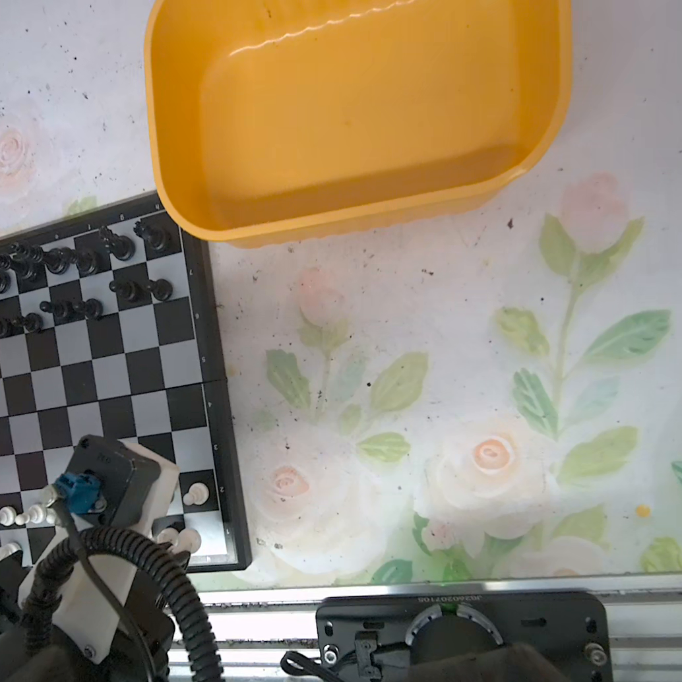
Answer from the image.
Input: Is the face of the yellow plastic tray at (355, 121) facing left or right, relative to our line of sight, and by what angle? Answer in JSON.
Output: {"direction": "left", "degrees": 7}
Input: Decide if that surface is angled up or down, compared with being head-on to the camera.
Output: Up.
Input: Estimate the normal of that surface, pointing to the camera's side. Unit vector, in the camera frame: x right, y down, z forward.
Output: x=-0.12, y=-0.07, z=-0.99
